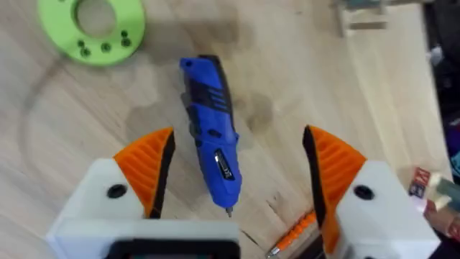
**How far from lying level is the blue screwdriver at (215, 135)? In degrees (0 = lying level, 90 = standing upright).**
7 degrees

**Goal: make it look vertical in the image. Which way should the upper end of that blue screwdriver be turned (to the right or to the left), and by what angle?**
turn it to the right by 10 degrees

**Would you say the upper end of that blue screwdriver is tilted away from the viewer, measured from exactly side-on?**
nope

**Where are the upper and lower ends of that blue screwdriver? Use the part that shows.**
(201, 55) and (229, 217)

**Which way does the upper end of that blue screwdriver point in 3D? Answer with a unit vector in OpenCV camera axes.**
x=-0.12, y=-0.85, z=-0.51

